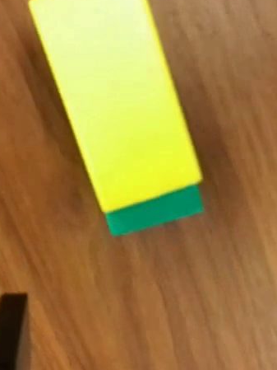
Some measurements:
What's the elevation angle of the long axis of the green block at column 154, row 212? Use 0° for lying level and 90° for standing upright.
1 degree.
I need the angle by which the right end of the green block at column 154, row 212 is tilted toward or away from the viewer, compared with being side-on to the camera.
Away by 3 degrees.
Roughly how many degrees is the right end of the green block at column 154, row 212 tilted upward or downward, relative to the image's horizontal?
Up by 17 degrees.
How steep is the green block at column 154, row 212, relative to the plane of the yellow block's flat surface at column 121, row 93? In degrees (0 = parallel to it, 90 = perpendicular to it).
3 degrees.
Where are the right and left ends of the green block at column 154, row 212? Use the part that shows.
column 201, row 197 and column 108, row 226
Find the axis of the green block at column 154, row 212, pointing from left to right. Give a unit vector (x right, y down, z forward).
x=0.95, y=-0.30, z=0.04
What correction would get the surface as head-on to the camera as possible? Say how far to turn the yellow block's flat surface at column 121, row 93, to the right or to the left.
Turn it left by 1 degree.
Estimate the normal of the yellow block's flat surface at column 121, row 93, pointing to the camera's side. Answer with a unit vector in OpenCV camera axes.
x=0.04, y=0.18, z=-0.98
